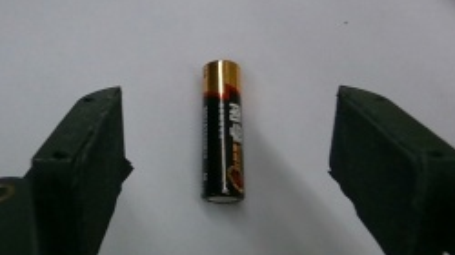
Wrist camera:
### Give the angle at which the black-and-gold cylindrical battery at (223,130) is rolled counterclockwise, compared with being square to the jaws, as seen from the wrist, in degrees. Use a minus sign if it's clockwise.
-2

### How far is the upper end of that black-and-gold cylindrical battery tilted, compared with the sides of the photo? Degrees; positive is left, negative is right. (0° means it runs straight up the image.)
0

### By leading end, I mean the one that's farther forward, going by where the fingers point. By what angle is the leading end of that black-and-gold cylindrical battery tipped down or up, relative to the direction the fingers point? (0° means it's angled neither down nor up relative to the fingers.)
48° up.

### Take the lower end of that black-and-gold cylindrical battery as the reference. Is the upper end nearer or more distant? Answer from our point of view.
More distant.

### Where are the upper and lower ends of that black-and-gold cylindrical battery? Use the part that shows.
(222,60) and (223,203)

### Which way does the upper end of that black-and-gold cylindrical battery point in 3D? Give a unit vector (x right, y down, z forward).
(-0.01, -0.95, 0.32)

